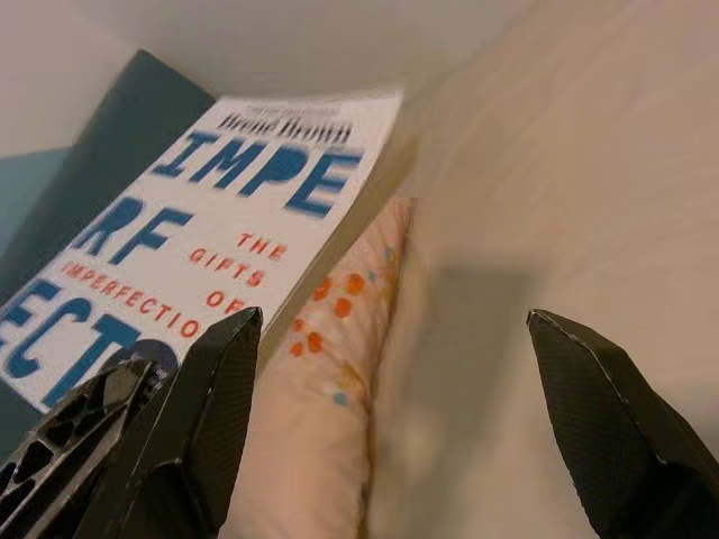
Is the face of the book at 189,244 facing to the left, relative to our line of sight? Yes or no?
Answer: Yes.
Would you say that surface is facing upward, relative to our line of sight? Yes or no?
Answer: Yes.
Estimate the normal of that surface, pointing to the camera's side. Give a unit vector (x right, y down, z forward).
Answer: x=-0.27, y=-0.63, z=-0.73
